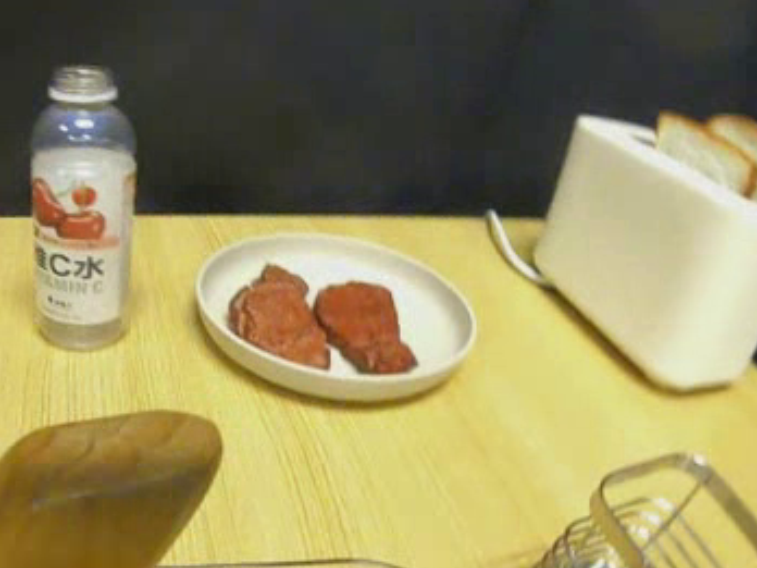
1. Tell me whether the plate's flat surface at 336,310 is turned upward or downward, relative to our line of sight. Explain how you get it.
Normal (right, down, forward): x=0.21, y=-0.85, z=-0.48
Result: Upward.
